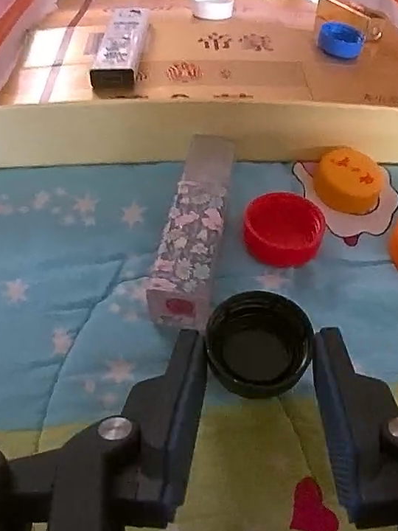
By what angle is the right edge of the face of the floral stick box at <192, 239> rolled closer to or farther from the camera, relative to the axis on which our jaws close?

farther by 6°

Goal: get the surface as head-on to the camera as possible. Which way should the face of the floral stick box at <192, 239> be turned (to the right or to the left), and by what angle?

0°

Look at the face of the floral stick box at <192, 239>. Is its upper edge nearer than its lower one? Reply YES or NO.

NO

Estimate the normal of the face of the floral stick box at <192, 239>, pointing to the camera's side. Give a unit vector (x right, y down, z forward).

[0.01, -0.61, -0.79]

